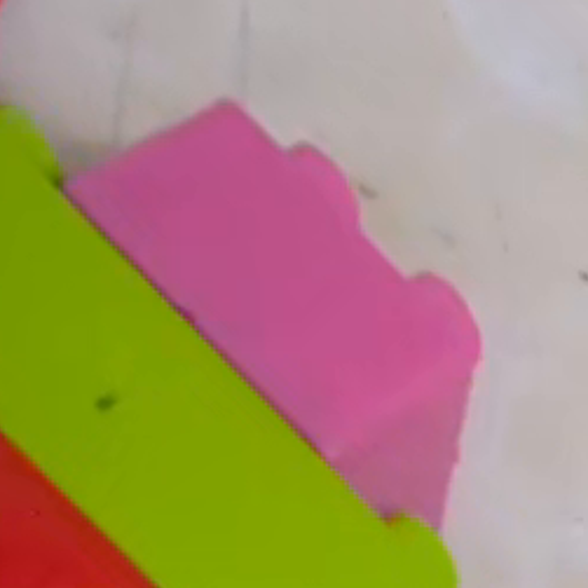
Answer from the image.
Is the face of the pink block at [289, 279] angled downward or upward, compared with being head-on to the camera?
up
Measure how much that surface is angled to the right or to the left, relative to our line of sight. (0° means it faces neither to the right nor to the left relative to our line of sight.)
8 degrees right
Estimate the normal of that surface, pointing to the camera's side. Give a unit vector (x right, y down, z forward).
(0.10, -0.63, -0.77)
